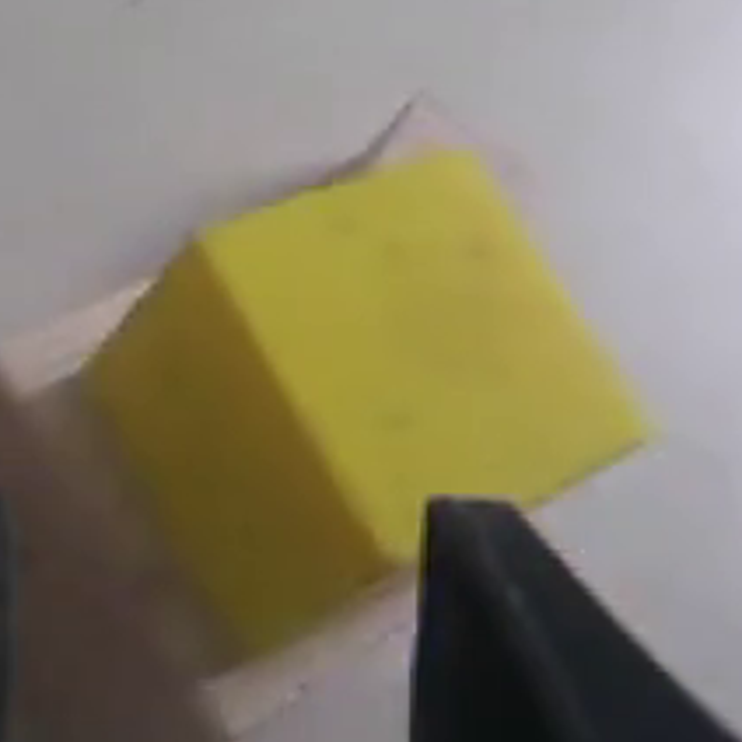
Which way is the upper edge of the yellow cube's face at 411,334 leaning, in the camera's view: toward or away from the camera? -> Away
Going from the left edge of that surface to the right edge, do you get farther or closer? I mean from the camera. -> Farther
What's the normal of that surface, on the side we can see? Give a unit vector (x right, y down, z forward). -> (0.47, -0.42, -0.78)
